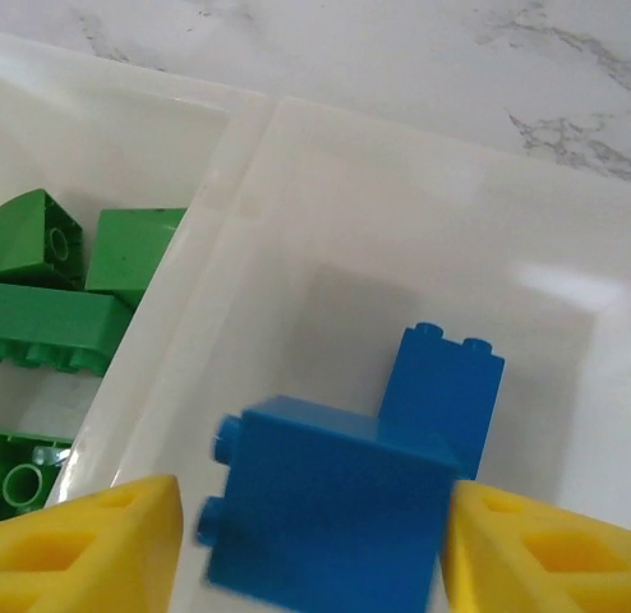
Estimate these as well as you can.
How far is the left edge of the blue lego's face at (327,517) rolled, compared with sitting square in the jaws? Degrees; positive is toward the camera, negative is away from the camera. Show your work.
Normal (right, down, forward): (-0.09, -0.06, -0.99)
Line between the fingertips: (1.00, 0.00, 0.01)
Result: -6
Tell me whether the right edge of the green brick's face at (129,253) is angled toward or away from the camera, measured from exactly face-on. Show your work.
Normal (right, down, forward): (-0.08, -0.34, -0.94)
Result: Toward the camera.
